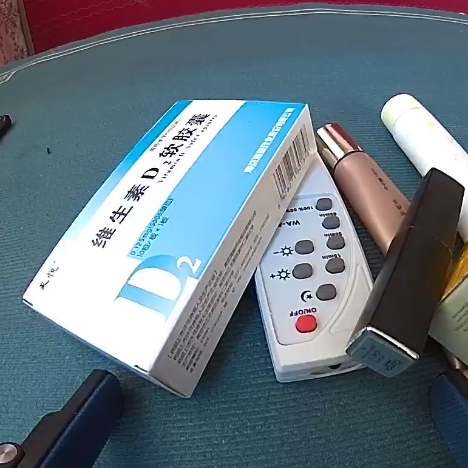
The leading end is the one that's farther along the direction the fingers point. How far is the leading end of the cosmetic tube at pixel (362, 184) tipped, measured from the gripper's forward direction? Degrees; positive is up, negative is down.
41
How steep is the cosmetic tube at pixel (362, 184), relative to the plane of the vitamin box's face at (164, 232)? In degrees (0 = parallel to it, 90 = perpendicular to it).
4°
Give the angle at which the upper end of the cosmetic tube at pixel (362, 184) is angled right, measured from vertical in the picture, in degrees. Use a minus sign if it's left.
-36
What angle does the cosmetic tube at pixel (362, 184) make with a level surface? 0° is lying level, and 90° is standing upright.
4°
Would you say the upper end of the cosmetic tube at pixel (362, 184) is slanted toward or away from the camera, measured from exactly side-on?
away from the camera
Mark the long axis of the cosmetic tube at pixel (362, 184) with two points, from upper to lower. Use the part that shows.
(319, 127) and (403, 243)
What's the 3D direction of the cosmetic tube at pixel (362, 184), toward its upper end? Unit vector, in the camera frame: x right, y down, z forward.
x=-0.28, y=-0.74, z=0.62
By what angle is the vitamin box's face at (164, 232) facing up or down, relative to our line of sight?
up by 42°
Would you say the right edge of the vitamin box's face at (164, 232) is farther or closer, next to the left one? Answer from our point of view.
closer
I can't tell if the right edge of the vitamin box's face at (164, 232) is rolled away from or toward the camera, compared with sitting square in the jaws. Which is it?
toward the camera
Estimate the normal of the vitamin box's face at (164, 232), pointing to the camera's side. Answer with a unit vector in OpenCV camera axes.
x=-0.24, y=-0.62, z=-0.75
